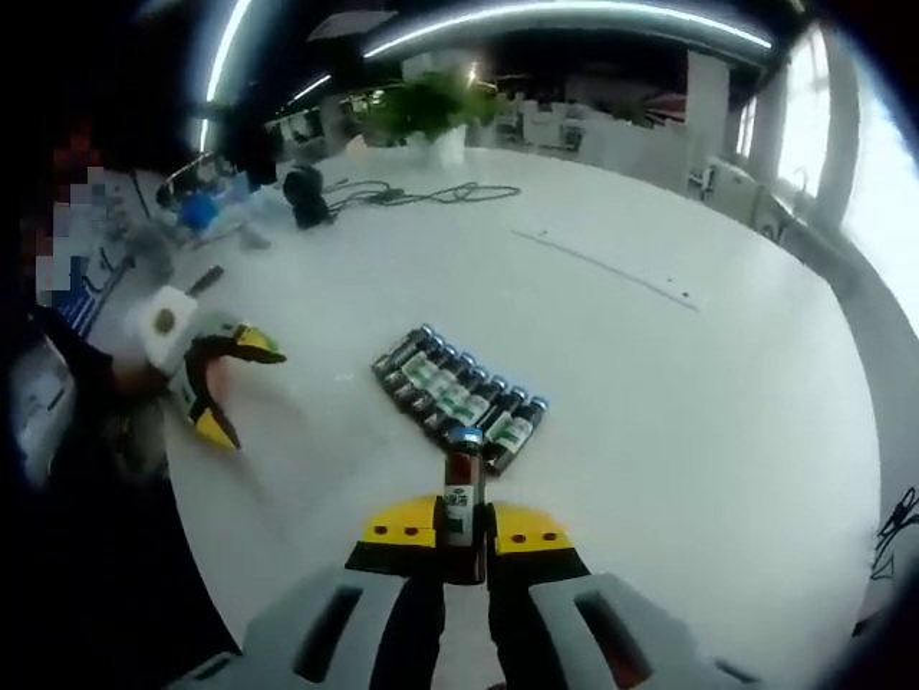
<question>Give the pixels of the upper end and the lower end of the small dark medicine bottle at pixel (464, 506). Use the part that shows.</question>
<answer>(465, 427) and (464, 584)</answer>
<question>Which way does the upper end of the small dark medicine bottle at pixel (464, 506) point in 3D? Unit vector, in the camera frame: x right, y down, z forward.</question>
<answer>[0.03, -0.74, 0.67]</answer>
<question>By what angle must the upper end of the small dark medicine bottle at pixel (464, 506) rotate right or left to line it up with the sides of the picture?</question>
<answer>0°</answer>
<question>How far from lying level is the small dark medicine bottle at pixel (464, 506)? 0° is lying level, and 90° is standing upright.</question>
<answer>1°</answer>
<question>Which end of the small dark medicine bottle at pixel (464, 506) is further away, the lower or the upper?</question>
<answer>Upper</answer>
